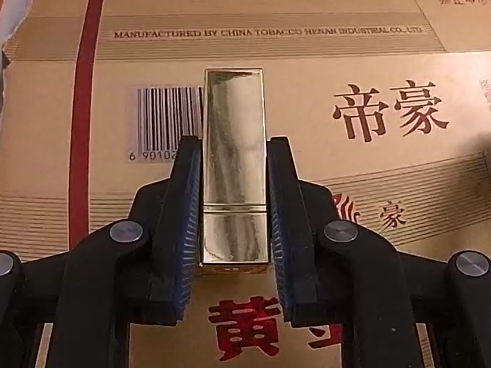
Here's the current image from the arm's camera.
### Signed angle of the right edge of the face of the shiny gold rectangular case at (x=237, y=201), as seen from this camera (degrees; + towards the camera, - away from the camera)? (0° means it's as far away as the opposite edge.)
-3

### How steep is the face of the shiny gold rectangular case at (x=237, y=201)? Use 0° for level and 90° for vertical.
8 degrees

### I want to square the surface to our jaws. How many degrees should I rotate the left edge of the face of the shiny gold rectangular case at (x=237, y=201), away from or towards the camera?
turn it 2 degrees away from the camera

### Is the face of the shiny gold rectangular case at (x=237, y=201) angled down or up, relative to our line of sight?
up

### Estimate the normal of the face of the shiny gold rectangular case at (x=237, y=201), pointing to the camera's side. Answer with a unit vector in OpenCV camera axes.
x=0.07, y=-0.23, z=-0.97

